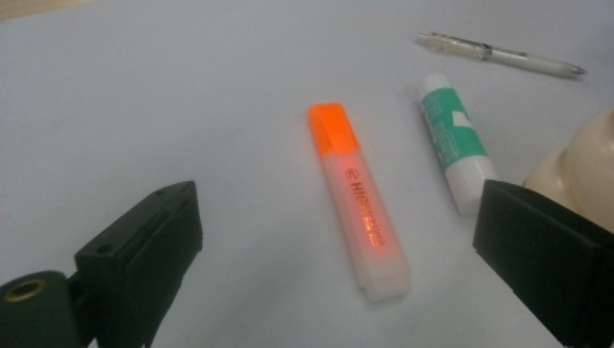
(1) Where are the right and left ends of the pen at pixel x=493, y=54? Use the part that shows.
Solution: x=585, y=74 and x=418, y=37
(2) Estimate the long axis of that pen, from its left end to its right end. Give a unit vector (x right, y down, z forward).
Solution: x=0.98, y=0.22, z=-0.01
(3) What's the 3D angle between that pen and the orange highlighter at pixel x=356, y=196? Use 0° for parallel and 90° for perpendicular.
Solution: 67°
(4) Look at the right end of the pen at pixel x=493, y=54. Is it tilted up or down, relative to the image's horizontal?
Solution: down
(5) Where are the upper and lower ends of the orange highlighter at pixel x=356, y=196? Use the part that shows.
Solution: x=323, y=101 and x=390, y=297
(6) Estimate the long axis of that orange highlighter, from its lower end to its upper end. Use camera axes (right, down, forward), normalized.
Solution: x=-0.21, y=-0.82, z=0.53
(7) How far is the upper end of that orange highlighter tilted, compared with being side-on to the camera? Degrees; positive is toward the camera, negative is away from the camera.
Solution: -28
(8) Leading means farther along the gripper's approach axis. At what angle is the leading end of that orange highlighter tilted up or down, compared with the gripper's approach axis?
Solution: 40° up
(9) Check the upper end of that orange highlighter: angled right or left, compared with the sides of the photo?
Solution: left
